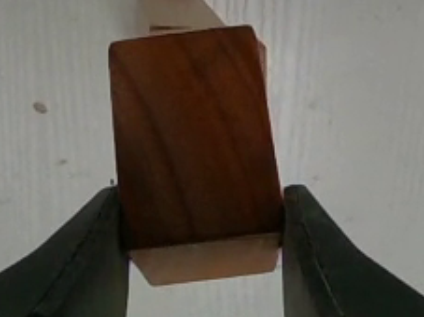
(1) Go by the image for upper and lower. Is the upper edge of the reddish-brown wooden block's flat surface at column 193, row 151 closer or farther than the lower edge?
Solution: Farther
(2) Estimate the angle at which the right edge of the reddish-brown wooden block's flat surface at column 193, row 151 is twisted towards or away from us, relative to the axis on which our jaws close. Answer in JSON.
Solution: {"direction": "away", "degrees": 3}
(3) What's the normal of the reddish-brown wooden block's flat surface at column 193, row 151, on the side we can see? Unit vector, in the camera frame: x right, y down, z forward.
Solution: (0.01, -0.21, -0.98)
